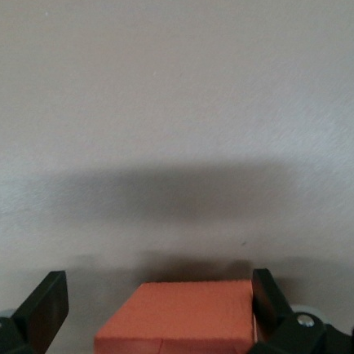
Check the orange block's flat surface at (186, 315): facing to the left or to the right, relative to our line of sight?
To the left

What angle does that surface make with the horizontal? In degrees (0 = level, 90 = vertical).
85 degrees

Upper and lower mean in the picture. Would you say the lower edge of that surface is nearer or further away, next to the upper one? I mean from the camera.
Nearer

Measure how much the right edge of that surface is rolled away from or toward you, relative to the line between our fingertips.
5 degrees toward me

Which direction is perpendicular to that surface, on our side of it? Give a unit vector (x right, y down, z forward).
x=-0.09, y=-0.99, z=-0.07

